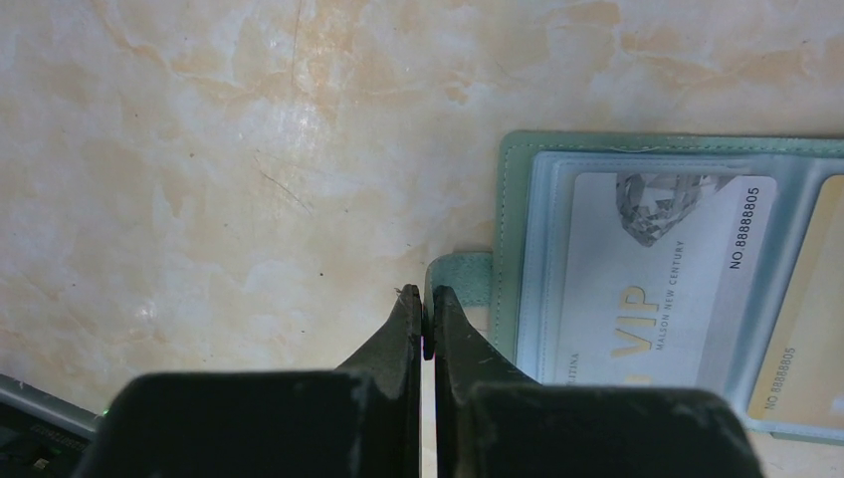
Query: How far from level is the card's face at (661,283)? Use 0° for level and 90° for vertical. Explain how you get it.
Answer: Normal (right, down, forward): x=-0.23, y=0.30, z=-0.93
Up: x=-0.19, y=0.35, z=-0.92
Result: 4 degrees.
